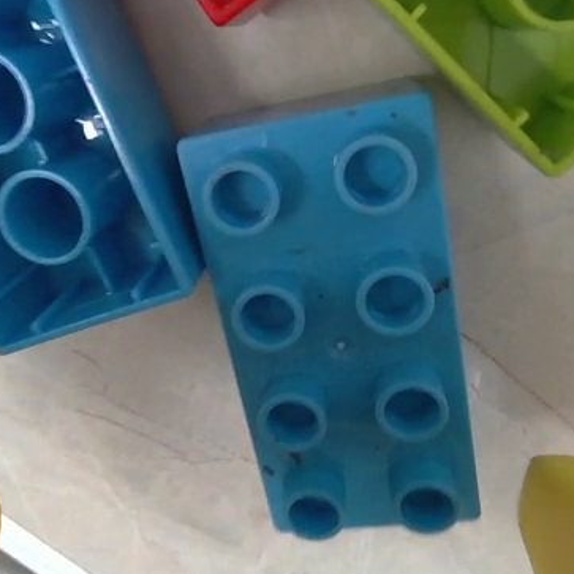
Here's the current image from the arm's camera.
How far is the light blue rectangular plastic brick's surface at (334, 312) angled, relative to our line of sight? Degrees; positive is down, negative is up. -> 25
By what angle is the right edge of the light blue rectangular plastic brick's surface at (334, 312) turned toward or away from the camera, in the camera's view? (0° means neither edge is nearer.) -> Toward by 1°.
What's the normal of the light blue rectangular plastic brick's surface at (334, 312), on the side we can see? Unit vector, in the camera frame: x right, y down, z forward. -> [-0.08, 0.39, -0.92]
